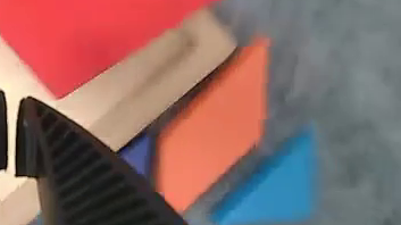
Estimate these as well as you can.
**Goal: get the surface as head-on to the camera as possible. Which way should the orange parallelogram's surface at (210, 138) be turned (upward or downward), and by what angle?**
Turn it upward by 25°.

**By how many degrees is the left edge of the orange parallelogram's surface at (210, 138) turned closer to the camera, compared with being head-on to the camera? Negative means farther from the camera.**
20

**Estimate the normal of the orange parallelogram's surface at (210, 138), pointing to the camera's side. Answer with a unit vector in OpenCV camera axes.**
x=0.31, y=0.35, z=-0.88

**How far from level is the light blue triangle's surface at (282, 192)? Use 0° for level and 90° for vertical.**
4°.

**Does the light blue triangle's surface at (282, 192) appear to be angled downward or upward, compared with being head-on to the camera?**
Downward.

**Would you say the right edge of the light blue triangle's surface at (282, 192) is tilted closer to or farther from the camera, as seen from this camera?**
Farther from the camera.

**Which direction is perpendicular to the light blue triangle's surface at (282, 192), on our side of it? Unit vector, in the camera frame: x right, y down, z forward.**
x=0.29, y=0.37, z=-0.88

